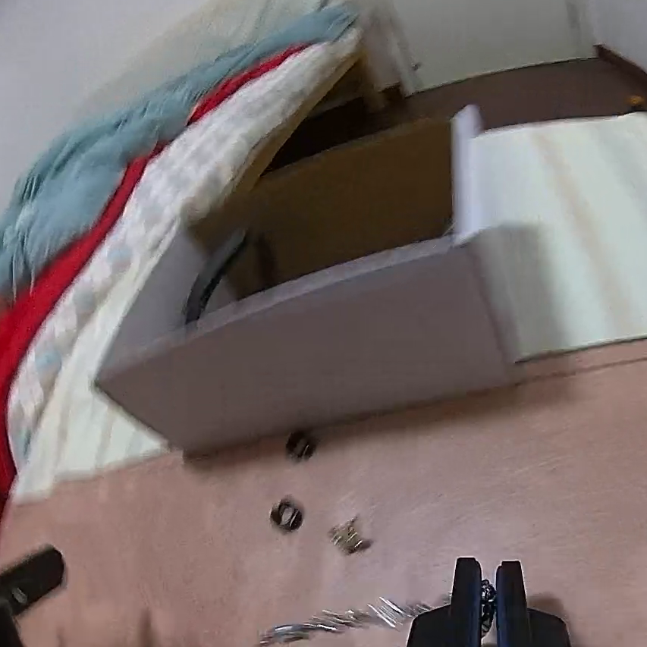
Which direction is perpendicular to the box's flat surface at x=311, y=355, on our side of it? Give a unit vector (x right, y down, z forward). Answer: (-0.14, 0.70, -0.70)
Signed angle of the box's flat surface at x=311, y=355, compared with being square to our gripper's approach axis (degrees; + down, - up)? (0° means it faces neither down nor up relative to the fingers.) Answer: 45
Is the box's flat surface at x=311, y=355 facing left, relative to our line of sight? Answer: yes
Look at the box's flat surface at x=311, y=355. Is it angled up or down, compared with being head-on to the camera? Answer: down
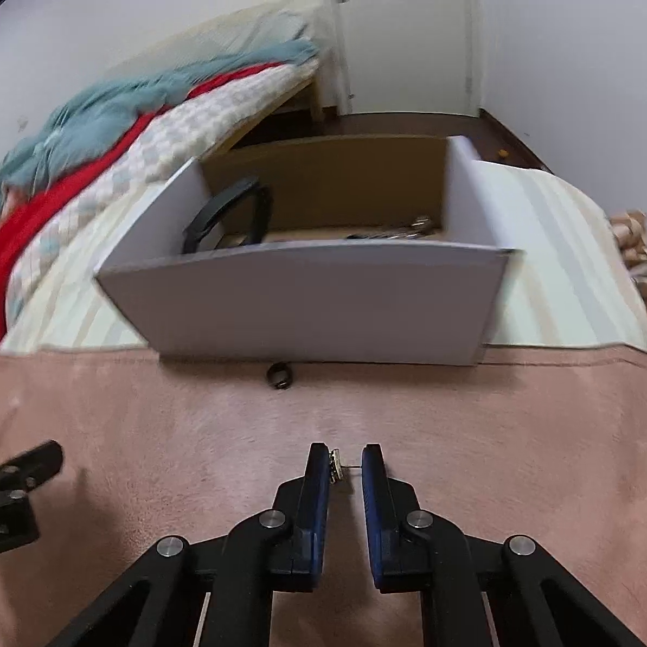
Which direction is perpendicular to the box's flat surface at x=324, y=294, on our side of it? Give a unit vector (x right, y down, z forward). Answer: (-0.13, 0.77, -0.63)
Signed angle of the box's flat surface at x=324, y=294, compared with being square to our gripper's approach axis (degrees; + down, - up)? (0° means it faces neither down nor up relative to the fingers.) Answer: 43
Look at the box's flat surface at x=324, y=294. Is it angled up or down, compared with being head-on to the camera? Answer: down
